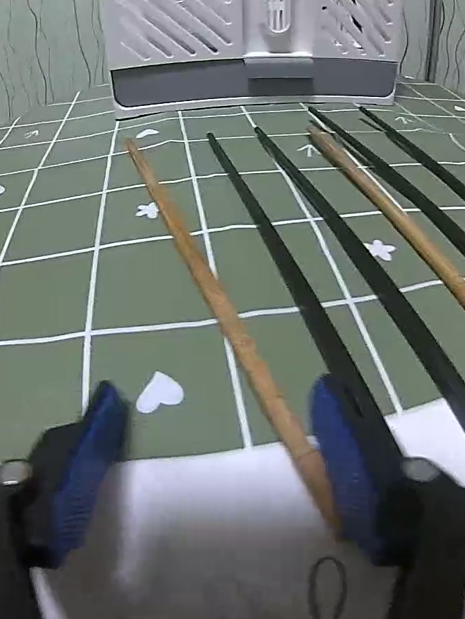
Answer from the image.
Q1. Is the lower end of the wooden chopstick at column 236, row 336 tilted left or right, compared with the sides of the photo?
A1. right

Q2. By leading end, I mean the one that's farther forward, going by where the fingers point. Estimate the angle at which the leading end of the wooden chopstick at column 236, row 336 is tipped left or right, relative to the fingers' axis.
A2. 23 degrees left

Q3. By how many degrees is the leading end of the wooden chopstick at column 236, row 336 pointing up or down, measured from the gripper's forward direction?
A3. 27 degrees up

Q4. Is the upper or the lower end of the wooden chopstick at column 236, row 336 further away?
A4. upper

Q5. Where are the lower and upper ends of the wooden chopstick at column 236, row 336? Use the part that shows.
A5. column 344, row 530 and column 128, row 139

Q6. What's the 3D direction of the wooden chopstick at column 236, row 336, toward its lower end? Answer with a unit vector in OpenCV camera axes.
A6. [0.38, 0.67, -0.64]

